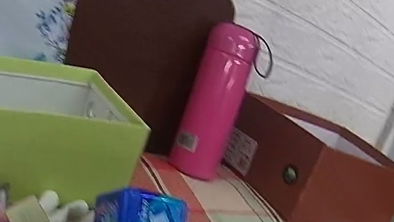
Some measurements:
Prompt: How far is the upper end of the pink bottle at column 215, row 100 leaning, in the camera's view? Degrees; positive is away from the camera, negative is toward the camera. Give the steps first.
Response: Ends: upper column 238, row 25; lower column 189, row 176
Axis, lower to upper (right, down, forward): x=0.33, y=-0.95, z=0.00
Result: 2

